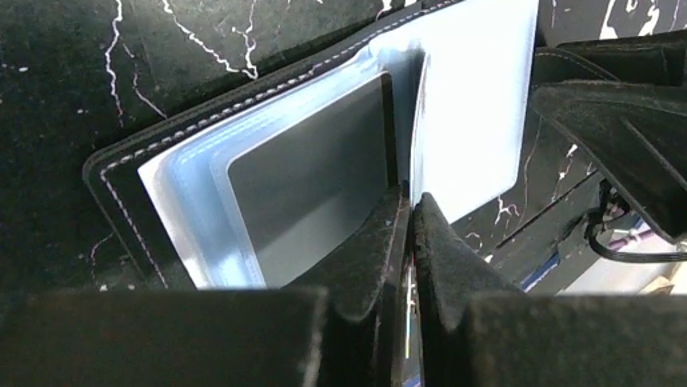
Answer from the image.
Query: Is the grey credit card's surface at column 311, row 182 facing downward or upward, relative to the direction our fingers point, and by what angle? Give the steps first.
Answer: Normal (right, down, forward): [0.58, 0.50, -0.65]
Fingers: [0.09, -0.83, 0.55]
Result: 15° up
